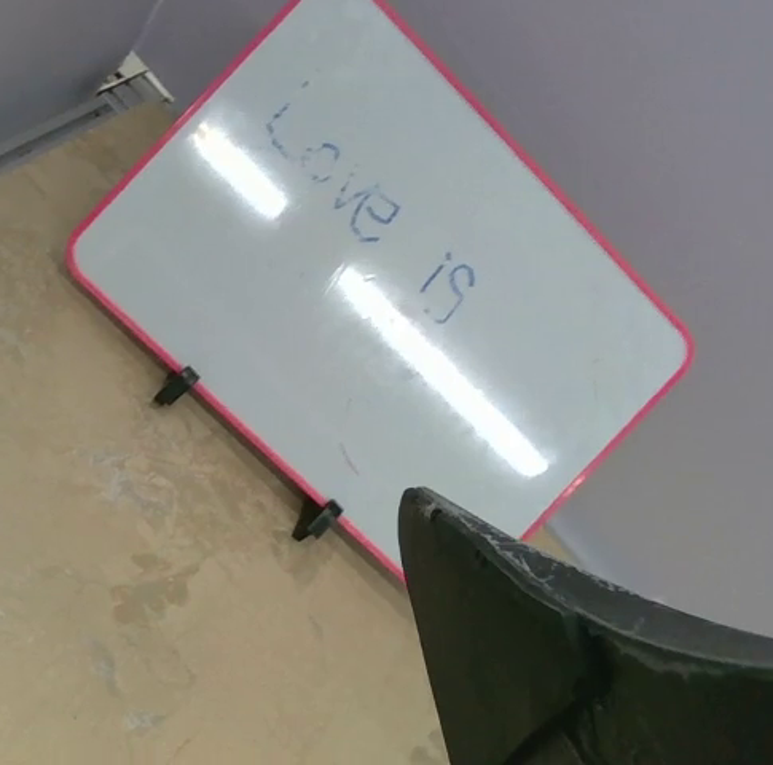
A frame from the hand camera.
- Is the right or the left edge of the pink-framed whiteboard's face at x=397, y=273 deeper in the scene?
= Right
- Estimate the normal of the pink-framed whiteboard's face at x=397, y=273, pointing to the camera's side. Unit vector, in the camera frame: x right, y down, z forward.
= x=0.28, y=0.11, z=-0.96
